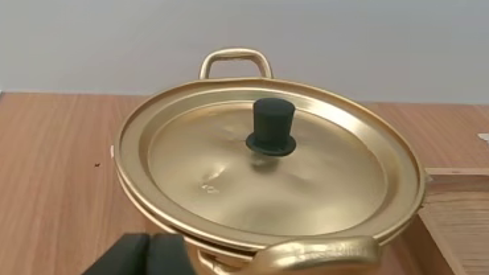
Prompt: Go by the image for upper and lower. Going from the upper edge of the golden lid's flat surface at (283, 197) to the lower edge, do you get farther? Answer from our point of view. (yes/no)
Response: no

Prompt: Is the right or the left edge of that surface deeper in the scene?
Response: right

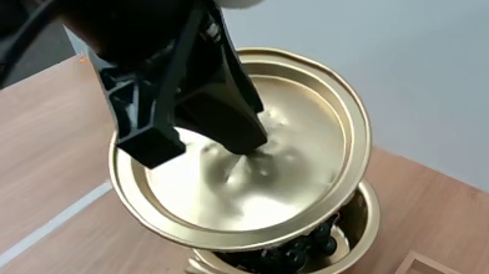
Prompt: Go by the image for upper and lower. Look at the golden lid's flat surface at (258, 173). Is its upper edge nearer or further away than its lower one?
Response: further away

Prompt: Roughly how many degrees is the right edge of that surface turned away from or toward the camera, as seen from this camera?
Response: toward by 7 degrees

